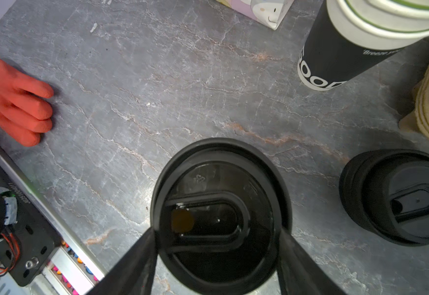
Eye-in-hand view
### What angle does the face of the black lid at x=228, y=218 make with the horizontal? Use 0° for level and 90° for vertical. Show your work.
Normal (right, down, forward): (-0.15, -0.04, -0.99)
Up: (-0.11, -0.11, -0.99)
Result: 4°.

